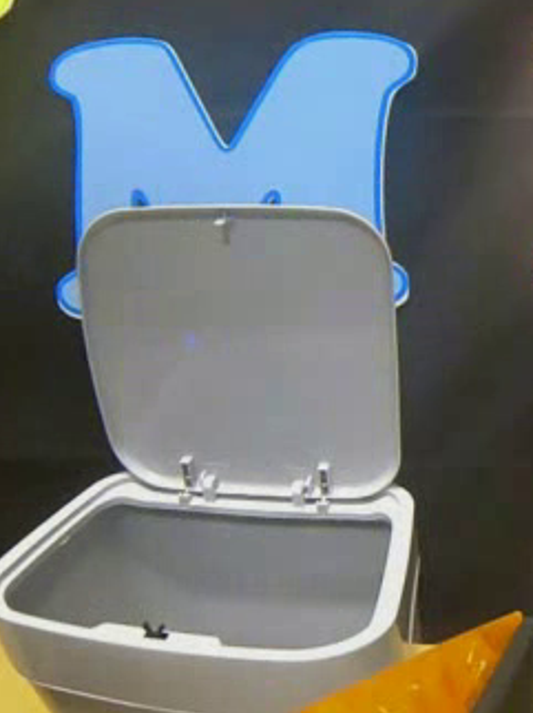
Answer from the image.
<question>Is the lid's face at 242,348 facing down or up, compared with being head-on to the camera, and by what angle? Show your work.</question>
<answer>Normal (right, down, forward): (-0.22, 0.32, -0.92)
Result: 18 deg down</answer>
